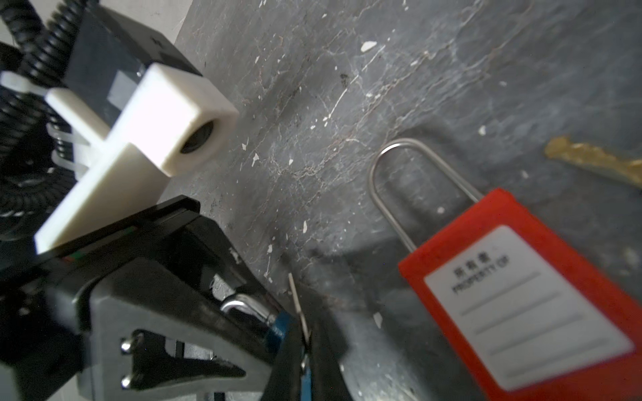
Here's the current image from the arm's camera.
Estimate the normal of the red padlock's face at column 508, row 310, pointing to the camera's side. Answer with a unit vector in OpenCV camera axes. [-0.64, -0.12, -0.76]
